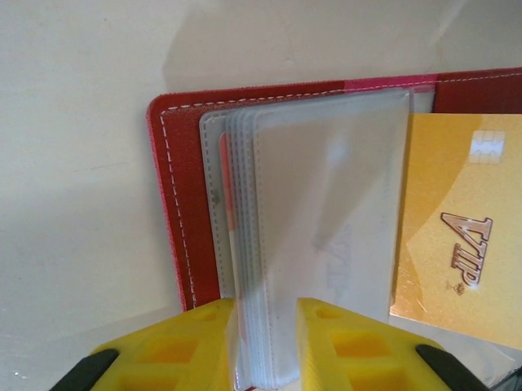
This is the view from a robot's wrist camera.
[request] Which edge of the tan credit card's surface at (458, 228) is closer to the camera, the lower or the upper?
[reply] the upper edge
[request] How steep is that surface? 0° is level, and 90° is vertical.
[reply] 65°
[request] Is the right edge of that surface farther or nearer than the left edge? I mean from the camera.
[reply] nearer
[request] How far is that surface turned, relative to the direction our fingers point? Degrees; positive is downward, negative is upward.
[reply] -4
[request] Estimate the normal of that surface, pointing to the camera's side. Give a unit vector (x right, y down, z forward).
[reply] (-0.62, 0.30, -0.72)
